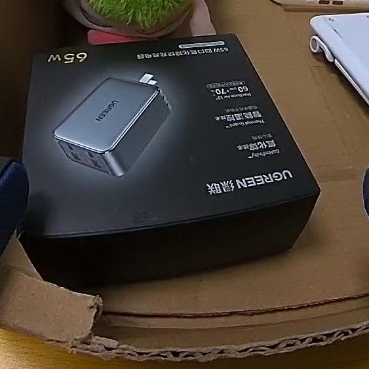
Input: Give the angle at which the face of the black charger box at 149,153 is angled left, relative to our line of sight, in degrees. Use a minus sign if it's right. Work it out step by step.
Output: Normal (right, down, forward): (0.07, -0.57, -0.82)
Result: -1
